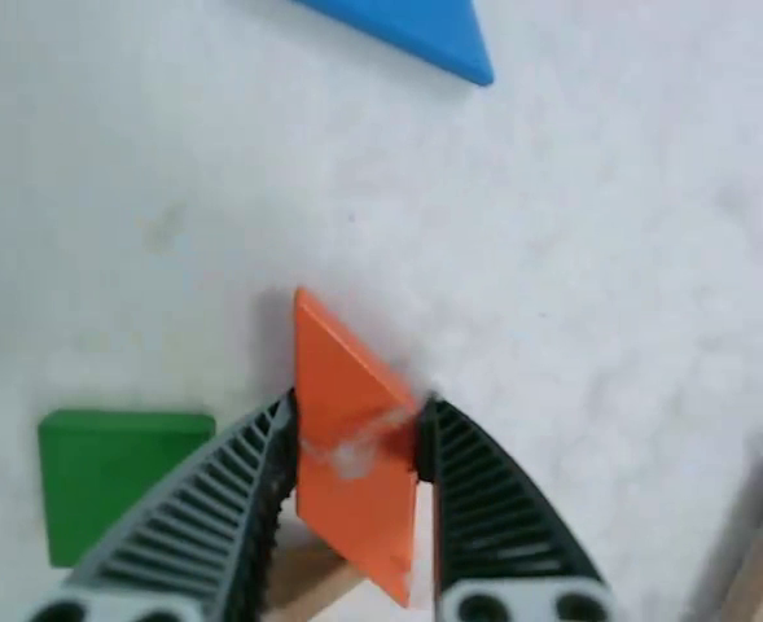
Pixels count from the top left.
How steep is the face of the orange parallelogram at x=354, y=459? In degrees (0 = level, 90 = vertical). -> 8 degrees
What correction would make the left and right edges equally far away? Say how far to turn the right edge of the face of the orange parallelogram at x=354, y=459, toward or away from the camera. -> Turn it away from the camera by 6 degrees
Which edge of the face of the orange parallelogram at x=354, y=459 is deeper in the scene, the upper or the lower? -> Lower
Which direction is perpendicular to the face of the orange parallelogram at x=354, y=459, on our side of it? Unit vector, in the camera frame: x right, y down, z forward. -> x=-0.05, y=0.25, z=-0.97
